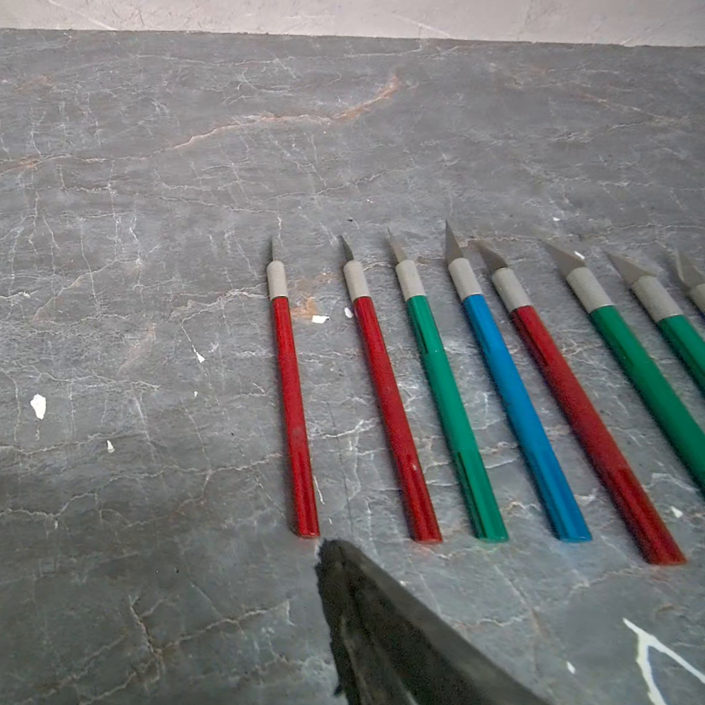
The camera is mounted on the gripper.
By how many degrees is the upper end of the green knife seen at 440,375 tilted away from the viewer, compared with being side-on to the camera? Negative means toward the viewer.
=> 29
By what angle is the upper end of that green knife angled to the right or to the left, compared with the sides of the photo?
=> Left by 18°
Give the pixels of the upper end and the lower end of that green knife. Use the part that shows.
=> 394,232 and 493,541
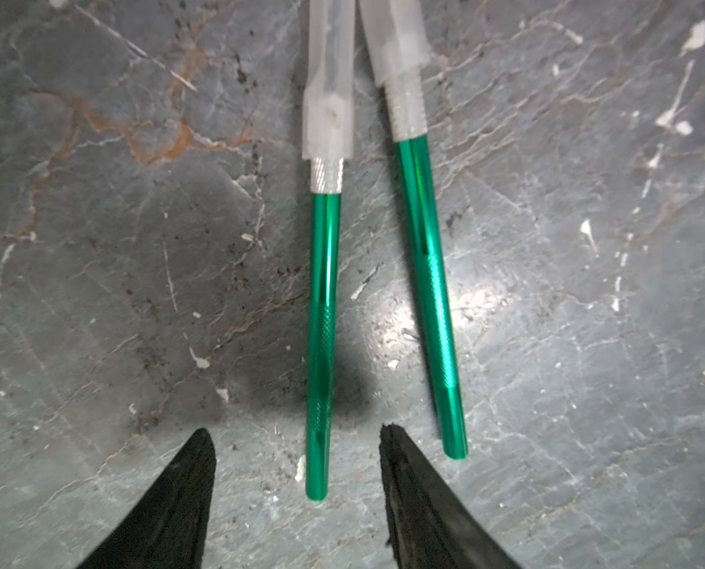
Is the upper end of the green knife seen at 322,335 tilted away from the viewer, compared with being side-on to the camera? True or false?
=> False
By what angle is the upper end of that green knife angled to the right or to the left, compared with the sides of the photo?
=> Right by 2°
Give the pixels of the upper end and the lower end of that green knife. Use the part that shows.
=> 327,194 and 316,500
